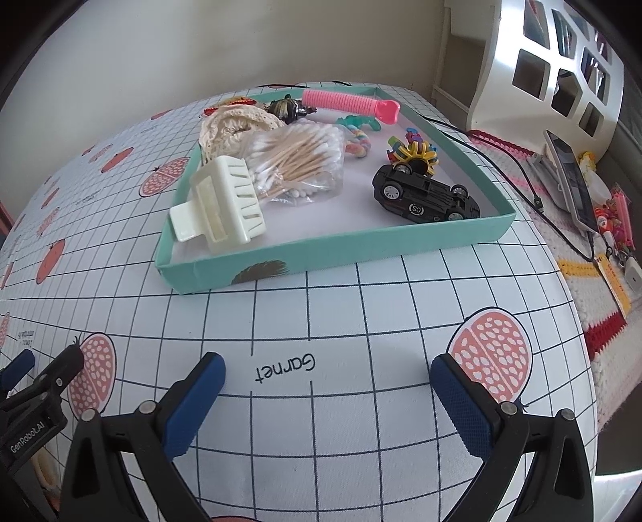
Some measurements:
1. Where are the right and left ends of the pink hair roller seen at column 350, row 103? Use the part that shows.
column 398, row 115 and column 302, row 96
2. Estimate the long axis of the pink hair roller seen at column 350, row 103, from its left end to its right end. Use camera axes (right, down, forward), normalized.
[0.94, 0.30, -0.16]
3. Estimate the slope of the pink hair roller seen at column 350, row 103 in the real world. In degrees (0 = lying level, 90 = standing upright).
4°.
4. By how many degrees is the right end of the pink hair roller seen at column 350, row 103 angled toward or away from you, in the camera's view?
Toward by 12°.
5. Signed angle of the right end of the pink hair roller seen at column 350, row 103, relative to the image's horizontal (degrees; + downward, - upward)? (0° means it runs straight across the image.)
11
